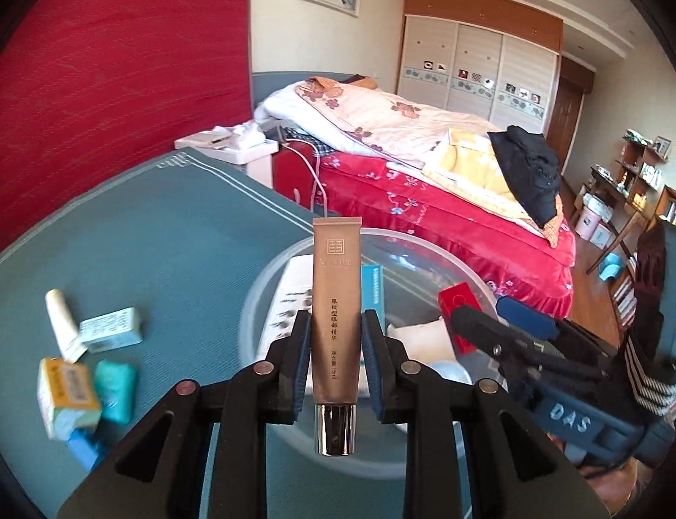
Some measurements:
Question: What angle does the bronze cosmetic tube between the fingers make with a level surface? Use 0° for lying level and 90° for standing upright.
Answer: 29 degrees.

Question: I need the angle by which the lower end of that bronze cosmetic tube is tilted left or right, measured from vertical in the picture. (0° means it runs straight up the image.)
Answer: Left by 1 degree.

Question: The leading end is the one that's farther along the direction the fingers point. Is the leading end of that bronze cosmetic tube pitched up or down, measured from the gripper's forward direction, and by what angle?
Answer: Up by 56 degrees.

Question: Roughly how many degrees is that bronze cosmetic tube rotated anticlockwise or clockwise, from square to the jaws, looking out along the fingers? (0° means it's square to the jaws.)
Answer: Clockwise by 1 degree.

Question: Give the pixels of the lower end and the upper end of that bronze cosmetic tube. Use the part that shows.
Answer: (335, 456) and (338, 217)

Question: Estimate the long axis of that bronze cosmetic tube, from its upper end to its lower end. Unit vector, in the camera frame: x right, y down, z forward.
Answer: [-0.01, 0.95, -0.30]

